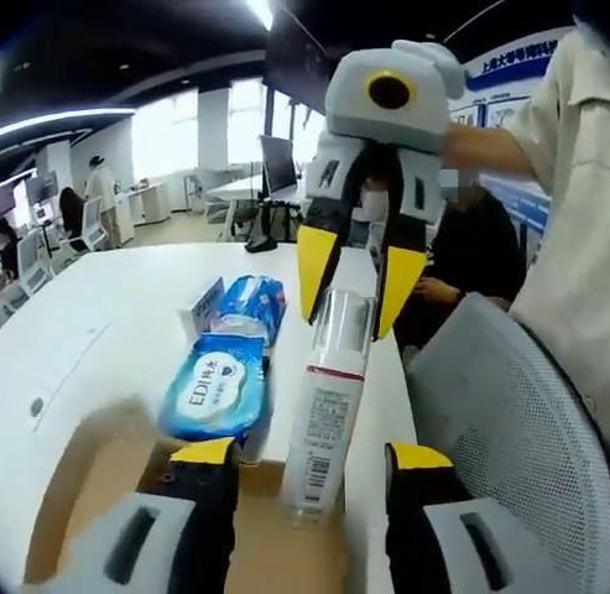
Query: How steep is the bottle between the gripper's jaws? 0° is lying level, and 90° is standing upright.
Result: 44 deg
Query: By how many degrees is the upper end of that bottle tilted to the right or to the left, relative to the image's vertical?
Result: 13 deg right
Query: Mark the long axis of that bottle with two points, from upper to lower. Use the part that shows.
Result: (x=353, y=292) and (x=300, y=526)
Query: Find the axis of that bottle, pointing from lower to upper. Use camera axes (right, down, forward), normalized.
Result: (0.21, -0.95, 0.23)
